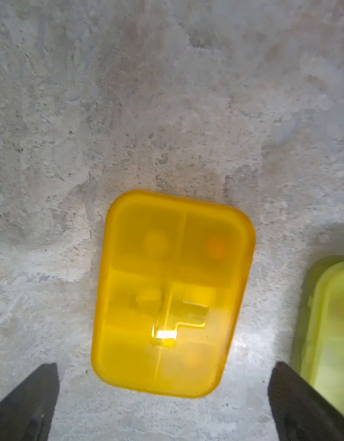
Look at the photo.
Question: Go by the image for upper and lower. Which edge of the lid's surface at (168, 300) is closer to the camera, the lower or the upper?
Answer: the upper edge

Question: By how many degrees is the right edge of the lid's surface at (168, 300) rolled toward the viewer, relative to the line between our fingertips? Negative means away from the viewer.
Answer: 1

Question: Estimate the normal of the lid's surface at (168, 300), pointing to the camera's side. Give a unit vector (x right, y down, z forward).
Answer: [0.01, 0.13, -0.99]

